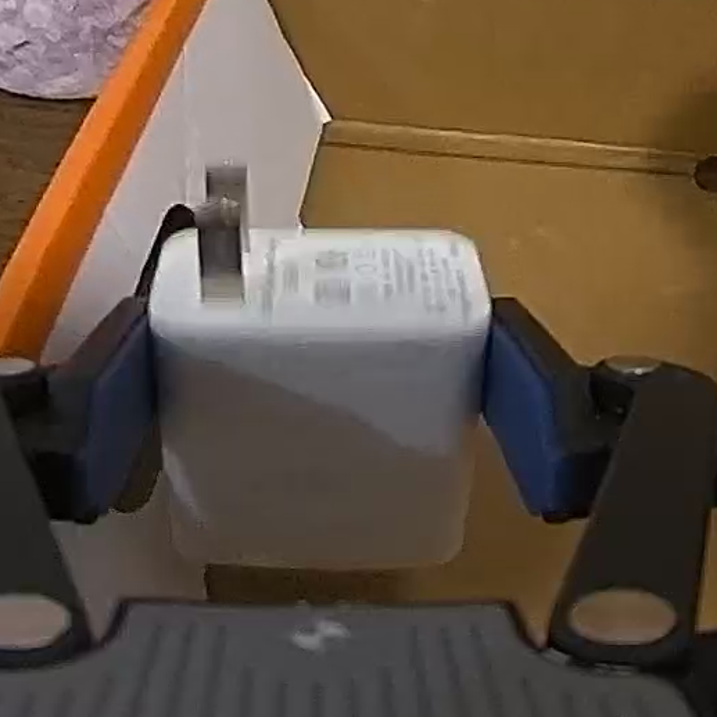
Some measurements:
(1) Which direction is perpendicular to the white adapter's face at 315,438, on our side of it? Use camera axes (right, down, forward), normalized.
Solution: x=0.00, y=0.58, z=-0.82
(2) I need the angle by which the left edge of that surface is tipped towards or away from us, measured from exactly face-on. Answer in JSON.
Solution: {"direction": "away", "degrees": 3}
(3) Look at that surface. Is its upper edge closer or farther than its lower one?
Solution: closer
